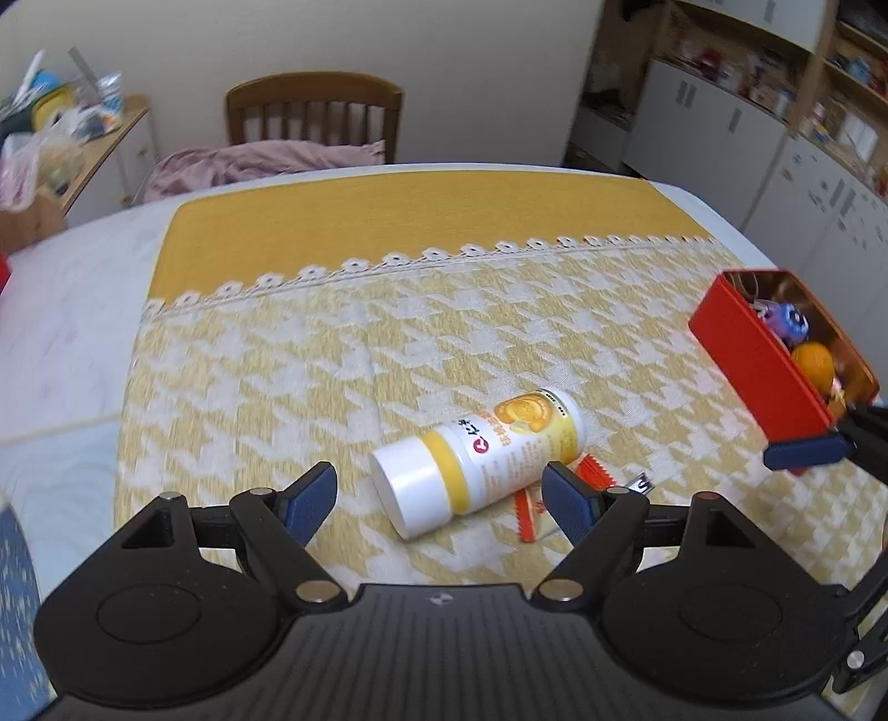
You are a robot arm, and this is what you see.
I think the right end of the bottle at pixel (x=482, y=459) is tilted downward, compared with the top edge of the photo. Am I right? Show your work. Ends: right (x=580, y=412); left (x=381, y=501)
Result: No
